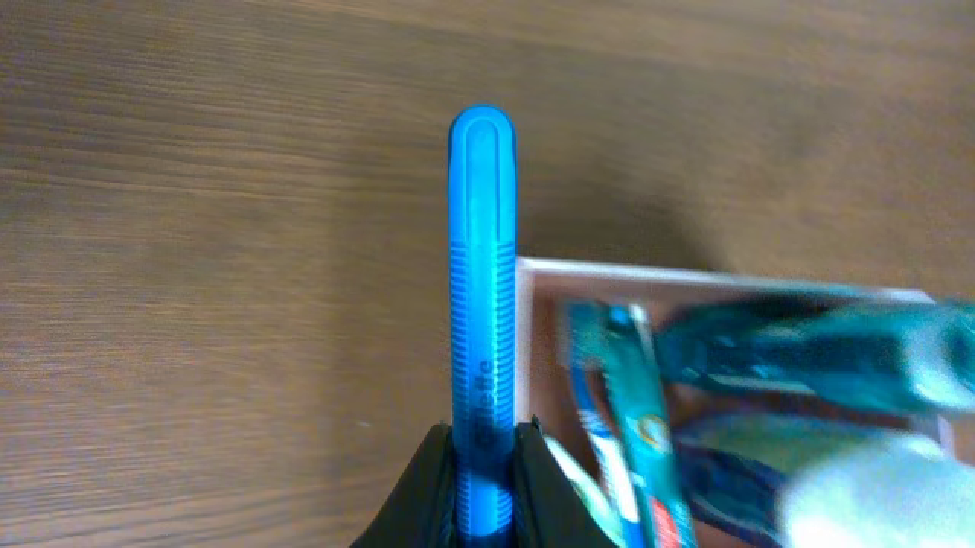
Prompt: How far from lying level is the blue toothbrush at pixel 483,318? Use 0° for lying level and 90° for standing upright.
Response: 13°.

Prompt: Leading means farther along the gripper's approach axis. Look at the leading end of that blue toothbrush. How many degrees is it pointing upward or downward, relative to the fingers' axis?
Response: Up by 68°.

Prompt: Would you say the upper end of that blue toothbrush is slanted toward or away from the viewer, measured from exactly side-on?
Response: Toward.

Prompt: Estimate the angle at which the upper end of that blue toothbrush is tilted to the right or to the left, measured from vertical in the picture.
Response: 0°.

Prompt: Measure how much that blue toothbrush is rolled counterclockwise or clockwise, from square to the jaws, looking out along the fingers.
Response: CCW by 1°.

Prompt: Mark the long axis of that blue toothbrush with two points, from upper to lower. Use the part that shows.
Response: 482,105 and 483,545

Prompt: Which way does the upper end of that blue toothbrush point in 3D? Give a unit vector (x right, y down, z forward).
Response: (0.00, -1.00, -0.07)

